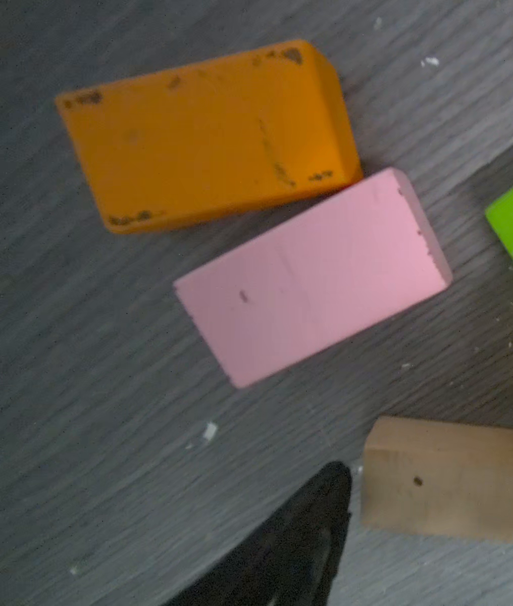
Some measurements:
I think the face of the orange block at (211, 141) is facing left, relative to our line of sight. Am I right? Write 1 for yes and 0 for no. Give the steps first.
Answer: Normal (right, down, forward): [-0.55, 0.23, -0.80]
Result: 1
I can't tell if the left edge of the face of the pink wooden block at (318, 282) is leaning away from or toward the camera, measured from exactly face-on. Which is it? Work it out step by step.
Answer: Normal (right, down, forward): [-0.56, 0.23, -0.79]
Result: away
